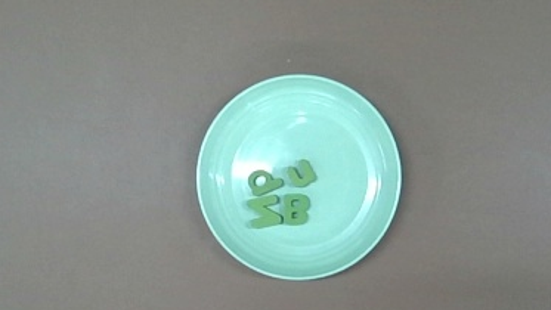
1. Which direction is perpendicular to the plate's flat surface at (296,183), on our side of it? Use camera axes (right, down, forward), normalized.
[-0.06, -0.08, -0.99]
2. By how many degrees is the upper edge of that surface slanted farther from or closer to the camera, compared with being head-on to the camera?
2° farther from the camera
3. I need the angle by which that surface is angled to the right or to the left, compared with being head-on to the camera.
2° to the left
